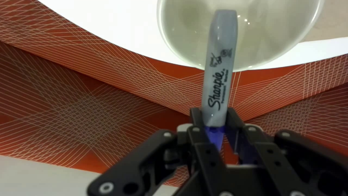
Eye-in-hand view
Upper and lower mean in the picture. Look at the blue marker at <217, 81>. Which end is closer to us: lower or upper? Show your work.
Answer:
Ends: lower <209, 148>; upper <226, 10>
Axis, upper to lower (right, down, forward): [-0.04, 0.94, 0.32]
Result: upper
